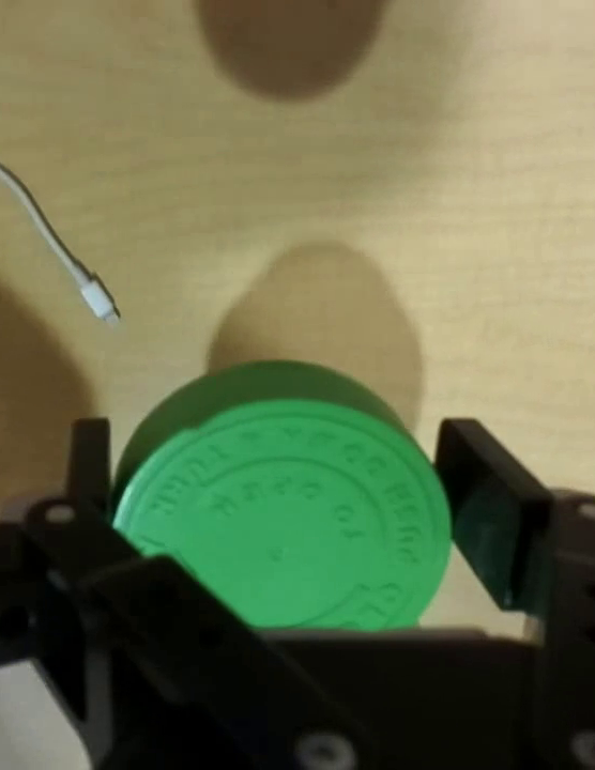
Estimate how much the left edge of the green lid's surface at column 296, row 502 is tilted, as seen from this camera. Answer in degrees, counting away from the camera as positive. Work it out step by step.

Normal (right, down, forward): (0.11, 0.33, -0.94)
Result: -7

